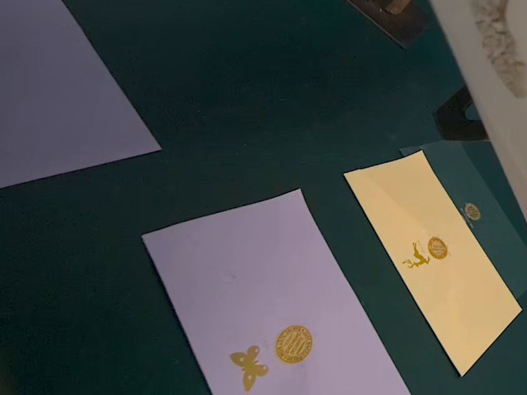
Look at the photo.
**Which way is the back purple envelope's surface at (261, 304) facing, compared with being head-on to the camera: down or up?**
up

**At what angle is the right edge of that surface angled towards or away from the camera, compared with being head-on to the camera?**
away from the camera by 24°

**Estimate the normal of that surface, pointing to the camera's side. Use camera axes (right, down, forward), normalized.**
(0.39, -0.51, -0.77)

